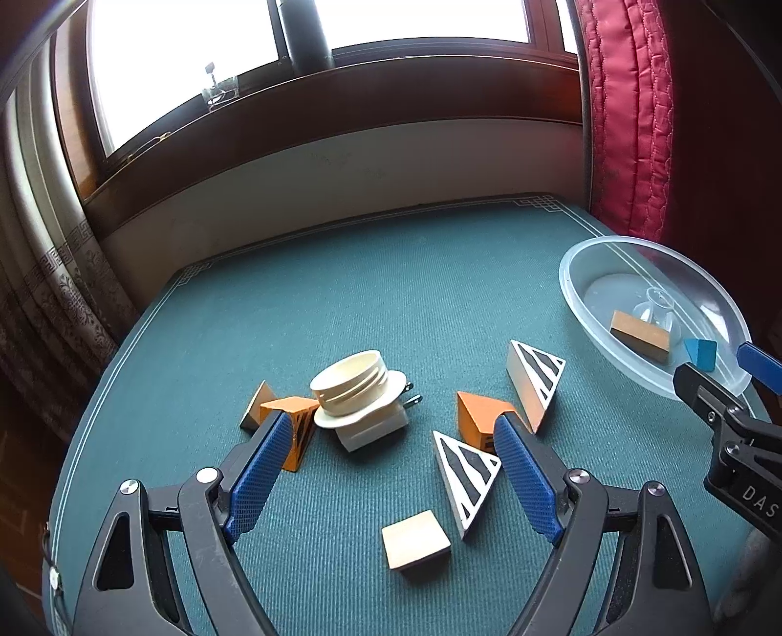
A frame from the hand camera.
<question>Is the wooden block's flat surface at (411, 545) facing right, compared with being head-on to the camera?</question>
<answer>nope</answer>
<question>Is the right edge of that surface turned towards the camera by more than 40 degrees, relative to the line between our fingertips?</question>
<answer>nope</answer>
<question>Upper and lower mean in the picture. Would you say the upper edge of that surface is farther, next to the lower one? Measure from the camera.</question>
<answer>yep</answer>
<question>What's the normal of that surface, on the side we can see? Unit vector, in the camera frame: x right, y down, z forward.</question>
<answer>[-0.38, -0.92, 0.08]</answer>
